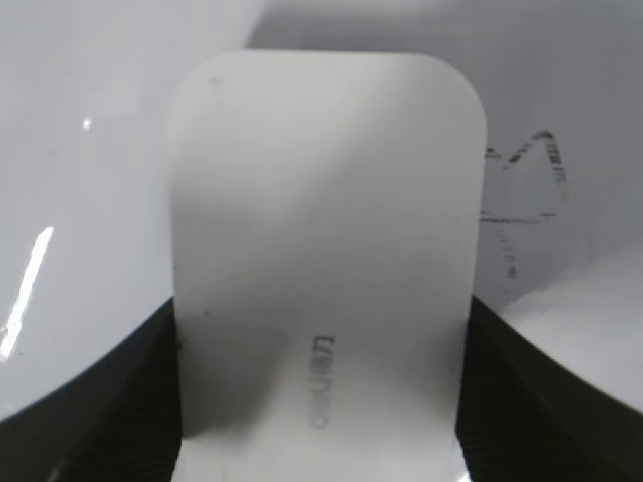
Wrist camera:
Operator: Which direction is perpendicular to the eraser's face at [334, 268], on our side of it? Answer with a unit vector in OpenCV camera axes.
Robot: x=-0.02, y=0.25, z=-0.97
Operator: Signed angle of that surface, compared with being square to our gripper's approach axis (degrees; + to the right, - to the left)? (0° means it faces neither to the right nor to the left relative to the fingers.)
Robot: -2
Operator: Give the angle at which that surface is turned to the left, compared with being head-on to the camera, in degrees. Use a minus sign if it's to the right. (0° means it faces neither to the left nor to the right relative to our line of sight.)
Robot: 0
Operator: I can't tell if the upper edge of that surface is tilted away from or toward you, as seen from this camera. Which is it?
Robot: Toward me.
